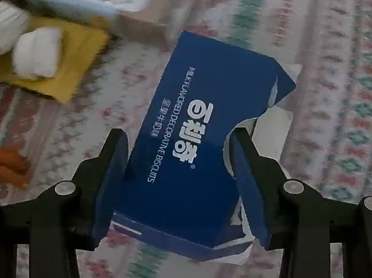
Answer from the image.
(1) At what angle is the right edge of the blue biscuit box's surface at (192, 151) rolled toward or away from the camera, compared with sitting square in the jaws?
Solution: toward by 1°
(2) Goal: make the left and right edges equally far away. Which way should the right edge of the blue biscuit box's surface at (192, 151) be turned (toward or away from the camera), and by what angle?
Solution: turn it toward the camera by 2°
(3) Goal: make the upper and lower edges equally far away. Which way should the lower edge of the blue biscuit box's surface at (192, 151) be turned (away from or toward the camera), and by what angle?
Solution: turn it away from the camera by 3°
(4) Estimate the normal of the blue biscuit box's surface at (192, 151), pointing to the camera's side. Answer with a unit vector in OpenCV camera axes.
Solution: x=0.01, y=-0.10, z=-1.00
